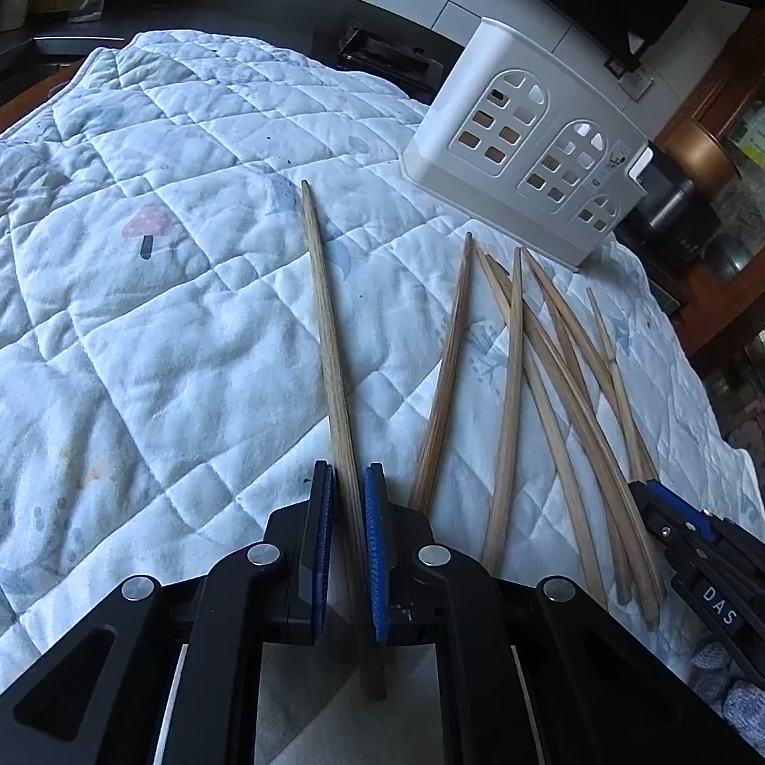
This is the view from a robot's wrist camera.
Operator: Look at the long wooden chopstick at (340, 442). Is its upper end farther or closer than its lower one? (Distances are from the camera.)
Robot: Farther.
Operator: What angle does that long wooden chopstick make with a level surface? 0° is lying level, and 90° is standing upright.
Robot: 0°.
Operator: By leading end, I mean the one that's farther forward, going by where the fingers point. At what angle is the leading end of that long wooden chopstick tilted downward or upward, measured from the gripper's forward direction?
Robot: 43° up.
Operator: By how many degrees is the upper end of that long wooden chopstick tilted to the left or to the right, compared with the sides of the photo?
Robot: 8° left.
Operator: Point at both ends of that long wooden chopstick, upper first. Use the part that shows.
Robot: (308, 180) and (377, 700)
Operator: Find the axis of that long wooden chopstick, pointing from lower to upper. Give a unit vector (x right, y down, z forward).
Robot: [-0.17, -0.85, 0.49]
